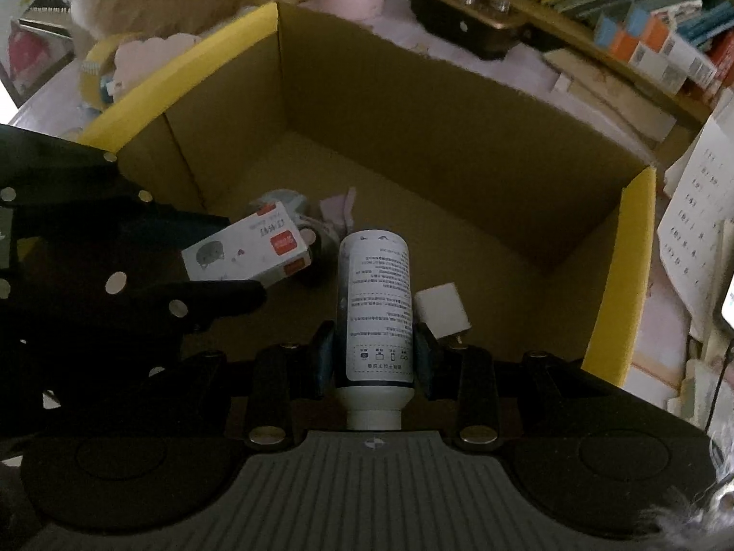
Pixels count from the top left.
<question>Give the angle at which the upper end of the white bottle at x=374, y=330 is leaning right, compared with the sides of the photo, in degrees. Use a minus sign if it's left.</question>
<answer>-1</answer>
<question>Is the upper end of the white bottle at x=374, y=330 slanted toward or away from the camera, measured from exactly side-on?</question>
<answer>away</answer>
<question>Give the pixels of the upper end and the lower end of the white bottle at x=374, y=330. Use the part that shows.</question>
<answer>x=372, y=229 and x=375, y=430</answer>
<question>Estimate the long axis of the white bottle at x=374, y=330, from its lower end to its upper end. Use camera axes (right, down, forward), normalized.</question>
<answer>[0.00, -0.92, 0.40]</answer>
